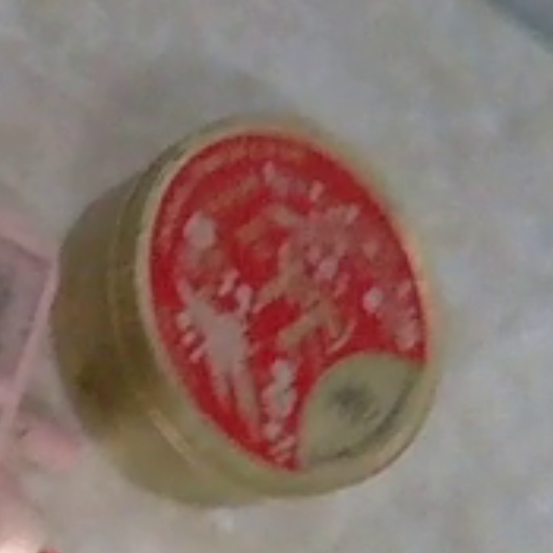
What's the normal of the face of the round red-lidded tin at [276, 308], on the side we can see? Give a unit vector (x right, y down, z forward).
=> [0.64, -0.28, -0.71]
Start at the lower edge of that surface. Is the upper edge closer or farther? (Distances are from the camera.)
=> farther
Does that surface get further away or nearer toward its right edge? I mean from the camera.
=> further away
